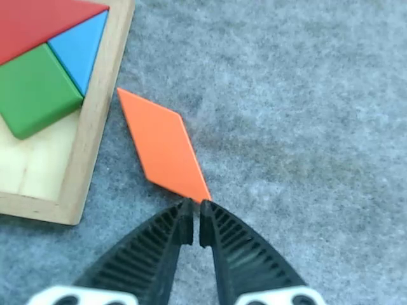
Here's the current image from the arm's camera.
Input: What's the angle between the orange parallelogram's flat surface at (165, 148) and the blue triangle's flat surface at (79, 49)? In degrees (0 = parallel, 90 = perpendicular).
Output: 5 degrees
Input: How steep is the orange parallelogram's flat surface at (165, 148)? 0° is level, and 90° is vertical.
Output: 4 degrees
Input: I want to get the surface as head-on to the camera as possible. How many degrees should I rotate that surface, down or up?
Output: Turn it 8 degrees down
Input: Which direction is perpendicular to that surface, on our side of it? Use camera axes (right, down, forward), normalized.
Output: (0.06, -0.13, -0.99)
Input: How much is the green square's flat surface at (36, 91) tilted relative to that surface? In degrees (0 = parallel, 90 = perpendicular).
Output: 4 degrees
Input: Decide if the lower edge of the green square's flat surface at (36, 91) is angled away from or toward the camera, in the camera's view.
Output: Toward the camera
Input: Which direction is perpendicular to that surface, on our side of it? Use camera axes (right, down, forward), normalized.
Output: (0.05, -0.20, -0.98)
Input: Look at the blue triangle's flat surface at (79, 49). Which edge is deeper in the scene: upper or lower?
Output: The upper edge
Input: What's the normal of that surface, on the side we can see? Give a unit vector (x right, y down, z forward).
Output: (0.07, -0.21, -0.98)
